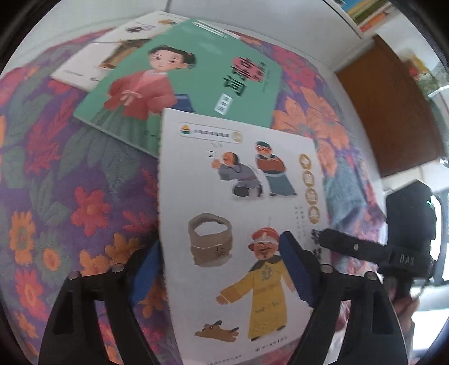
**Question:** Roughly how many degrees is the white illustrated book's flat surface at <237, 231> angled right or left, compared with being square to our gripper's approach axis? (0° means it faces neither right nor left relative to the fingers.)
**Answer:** 24 degrees right

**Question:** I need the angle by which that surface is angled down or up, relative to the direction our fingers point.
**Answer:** 29 degrees up

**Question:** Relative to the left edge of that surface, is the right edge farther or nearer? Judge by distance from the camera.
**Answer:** farther

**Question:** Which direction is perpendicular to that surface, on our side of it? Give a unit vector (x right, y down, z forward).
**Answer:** [0.39, -0.25, -0.89]

